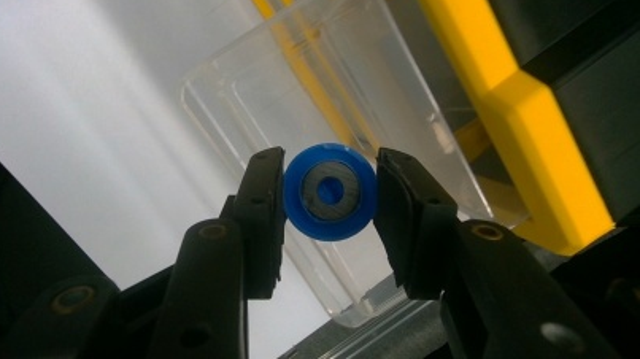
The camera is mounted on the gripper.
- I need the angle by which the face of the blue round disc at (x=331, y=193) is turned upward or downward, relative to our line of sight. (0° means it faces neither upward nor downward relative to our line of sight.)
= 5 degrees down
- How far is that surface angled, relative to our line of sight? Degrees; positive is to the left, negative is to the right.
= -3
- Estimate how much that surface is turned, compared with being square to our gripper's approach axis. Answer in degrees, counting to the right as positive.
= -2
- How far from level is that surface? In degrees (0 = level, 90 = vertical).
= 14 degrees
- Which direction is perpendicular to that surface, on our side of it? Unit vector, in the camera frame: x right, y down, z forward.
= (0.03, 0.04, -1.00)
